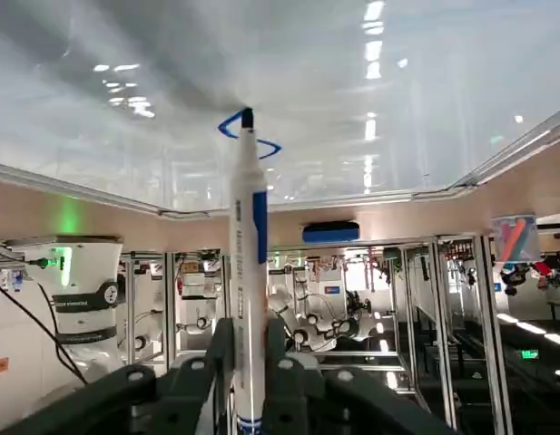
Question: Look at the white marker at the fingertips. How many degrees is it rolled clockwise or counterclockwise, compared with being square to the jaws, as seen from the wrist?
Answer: 0 deg

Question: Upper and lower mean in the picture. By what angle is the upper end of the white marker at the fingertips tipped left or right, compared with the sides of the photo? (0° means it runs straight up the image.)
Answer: 1 deg left

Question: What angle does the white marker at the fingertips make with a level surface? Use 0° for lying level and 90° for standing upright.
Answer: 80 deg

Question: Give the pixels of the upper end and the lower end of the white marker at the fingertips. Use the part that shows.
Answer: <247, 108> and <252, 433>

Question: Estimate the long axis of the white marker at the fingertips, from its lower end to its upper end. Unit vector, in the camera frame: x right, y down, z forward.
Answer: x=-0.01, y=-1.00, z=-0.06

